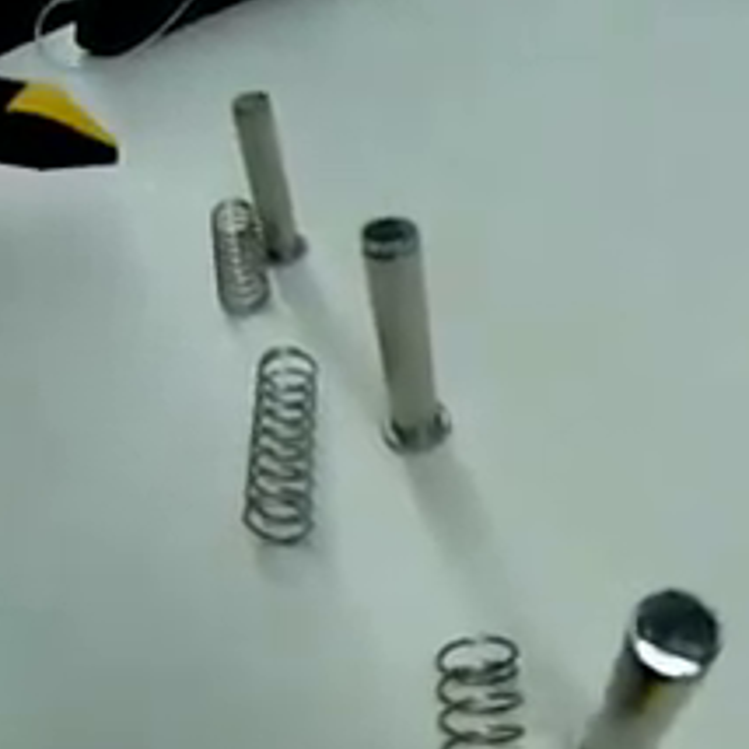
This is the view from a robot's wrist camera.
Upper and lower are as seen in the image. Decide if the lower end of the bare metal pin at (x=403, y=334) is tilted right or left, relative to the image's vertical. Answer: right
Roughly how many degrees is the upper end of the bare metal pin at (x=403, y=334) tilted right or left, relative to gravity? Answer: left by 1°
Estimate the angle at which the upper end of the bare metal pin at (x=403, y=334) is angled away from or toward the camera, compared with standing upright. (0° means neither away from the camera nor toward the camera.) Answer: 0°
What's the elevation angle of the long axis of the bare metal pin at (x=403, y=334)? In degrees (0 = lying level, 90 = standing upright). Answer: 89°
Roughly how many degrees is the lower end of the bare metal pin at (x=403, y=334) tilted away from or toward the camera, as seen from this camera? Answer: away from the camera by 42°
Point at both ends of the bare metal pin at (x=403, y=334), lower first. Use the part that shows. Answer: (x=421, y=450) and (x=387, y=218)
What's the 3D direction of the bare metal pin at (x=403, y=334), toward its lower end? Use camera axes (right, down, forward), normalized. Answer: [0.14, 0.72, 0.68]
